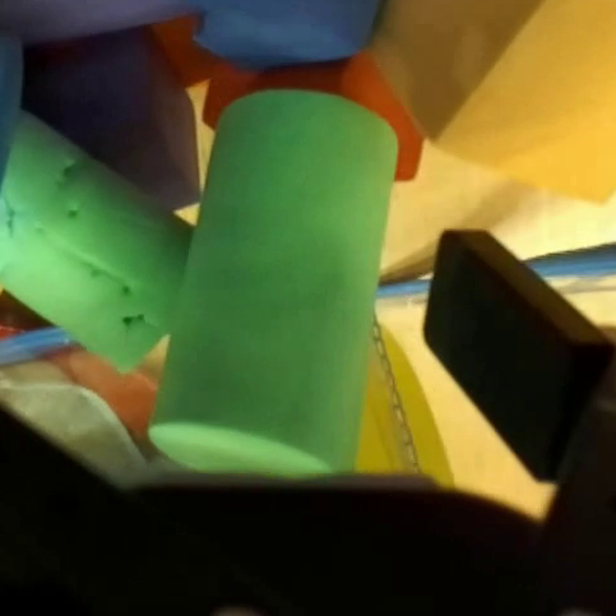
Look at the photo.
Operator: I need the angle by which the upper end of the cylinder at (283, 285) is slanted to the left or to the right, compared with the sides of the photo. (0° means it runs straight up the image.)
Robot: right by 10 degrees
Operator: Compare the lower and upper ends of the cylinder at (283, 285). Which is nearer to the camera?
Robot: lower
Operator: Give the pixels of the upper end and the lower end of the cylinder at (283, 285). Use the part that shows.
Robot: (318, 92) and (247, 484)
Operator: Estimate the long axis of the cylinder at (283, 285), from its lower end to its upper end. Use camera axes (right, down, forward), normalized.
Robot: [0.17, -0.91, 0.39]
